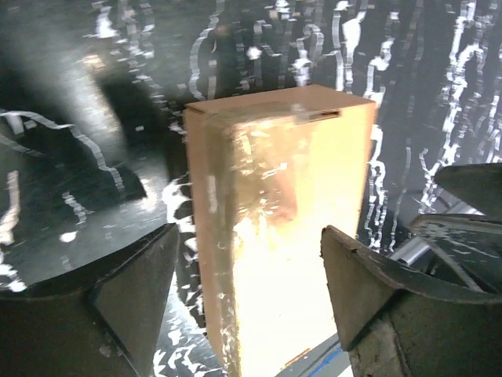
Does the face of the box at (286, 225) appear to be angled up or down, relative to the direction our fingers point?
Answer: Up
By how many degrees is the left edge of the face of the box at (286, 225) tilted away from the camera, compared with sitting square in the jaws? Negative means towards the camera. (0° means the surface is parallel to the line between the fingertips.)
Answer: -33
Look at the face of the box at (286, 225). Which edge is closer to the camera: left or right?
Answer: The left edge
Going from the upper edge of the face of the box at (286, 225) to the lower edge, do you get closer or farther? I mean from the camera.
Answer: Farther
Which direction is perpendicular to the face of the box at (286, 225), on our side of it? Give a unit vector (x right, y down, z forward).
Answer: [0.54, 0.36, -0.76]
